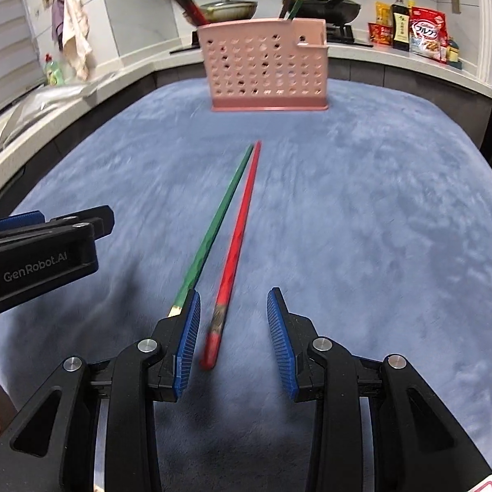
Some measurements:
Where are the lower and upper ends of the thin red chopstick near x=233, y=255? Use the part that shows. x=206, y=370 and x=259, y=141
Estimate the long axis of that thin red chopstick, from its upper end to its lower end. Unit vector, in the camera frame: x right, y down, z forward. (-0.15, 0.78, -0.61)
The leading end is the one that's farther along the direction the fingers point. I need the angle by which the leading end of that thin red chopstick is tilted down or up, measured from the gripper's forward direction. 35° up
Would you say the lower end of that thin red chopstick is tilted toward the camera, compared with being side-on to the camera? Yes
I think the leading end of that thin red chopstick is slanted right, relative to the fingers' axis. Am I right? Yes
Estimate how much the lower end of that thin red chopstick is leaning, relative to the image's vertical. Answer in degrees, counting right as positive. -13
